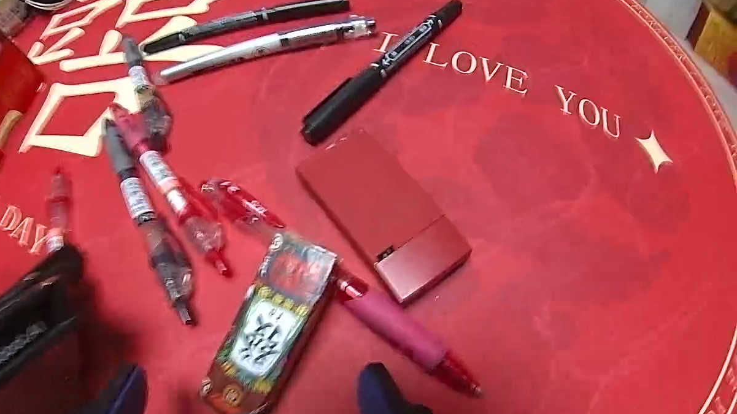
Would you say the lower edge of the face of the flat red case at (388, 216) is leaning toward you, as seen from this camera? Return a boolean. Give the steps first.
Normal (right, down, forward): x=-0.04, y=-0.45, z=-0.89
Result: true

